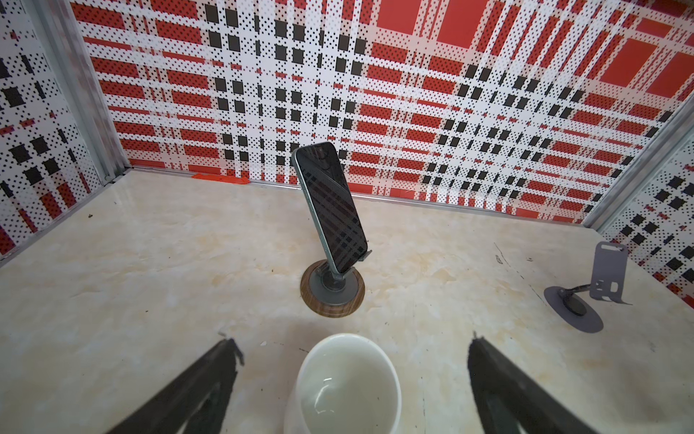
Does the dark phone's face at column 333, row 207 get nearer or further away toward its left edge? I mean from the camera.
nearer
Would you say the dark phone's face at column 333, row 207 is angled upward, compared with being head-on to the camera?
yes
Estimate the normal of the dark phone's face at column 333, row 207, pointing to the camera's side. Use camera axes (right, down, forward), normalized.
(0.75, -0.15, -0.65)
